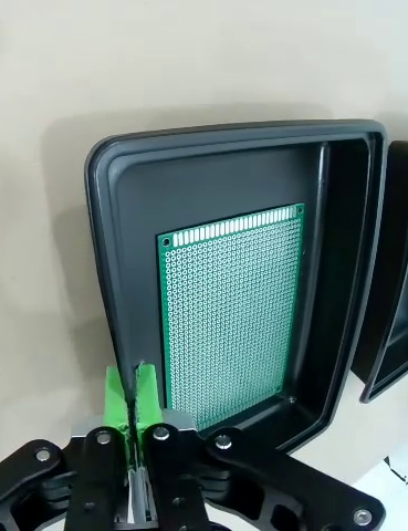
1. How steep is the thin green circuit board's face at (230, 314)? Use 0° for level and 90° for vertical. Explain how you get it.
Normal (right, down, forward): x=0.56, y=0.36, z=-0.75
Up: x=0.54, y=0.36, z=-0.76
Result: 1 deg
